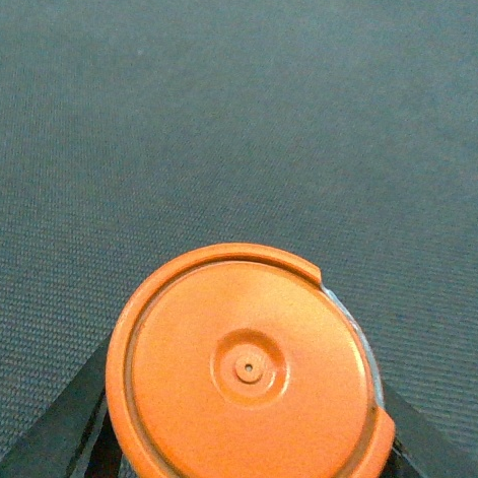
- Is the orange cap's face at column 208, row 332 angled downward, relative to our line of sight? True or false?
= false
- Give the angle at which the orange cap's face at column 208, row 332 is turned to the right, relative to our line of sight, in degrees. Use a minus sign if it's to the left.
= 6
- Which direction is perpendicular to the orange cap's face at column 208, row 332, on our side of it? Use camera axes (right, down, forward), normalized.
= (0.16, -0.43, -0.89)
